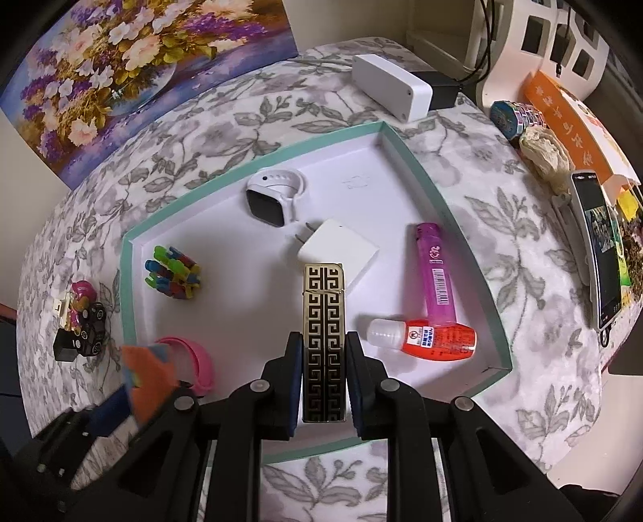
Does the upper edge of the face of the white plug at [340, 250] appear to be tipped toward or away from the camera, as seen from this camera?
away
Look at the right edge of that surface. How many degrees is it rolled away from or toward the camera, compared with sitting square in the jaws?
8 degrees toward
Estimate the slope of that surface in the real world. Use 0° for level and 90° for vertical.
1 degree
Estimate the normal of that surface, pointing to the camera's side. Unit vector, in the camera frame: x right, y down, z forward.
(-0.13, -0.32, -0.94)
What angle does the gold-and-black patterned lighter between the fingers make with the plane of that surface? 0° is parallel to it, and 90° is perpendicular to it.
2 degrees
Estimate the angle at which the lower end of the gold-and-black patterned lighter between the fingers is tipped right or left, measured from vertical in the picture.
0 degrees
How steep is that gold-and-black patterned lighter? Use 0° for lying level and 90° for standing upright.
2 degrees
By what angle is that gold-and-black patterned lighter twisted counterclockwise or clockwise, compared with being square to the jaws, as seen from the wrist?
0 degrees
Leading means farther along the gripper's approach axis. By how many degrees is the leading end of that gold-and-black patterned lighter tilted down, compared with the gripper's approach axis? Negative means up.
-58
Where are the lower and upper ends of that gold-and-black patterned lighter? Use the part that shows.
[323, 422] and [323, 263]
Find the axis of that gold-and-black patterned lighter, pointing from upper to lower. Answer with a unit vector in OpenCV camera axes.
(0.00, 0.94, -0.35)
